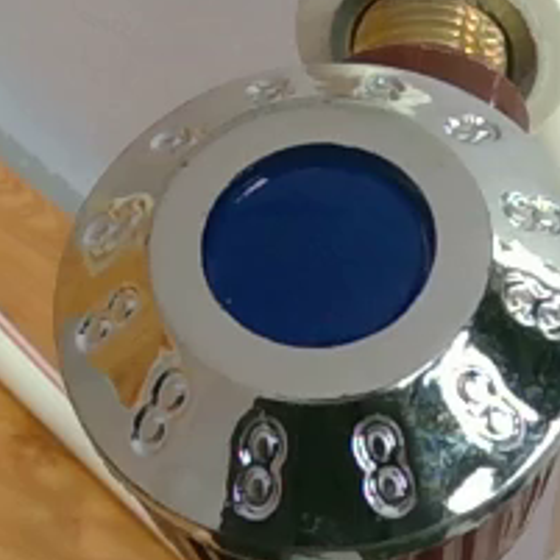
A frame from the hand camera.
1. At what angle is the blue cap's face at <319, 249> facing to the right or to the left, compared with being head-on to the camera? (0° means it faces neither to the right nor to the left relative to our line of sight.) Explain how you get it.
Normal (right, down, forward): x=-0.11, y=-0.53, z=-0.84
Result: To the left by 5°.
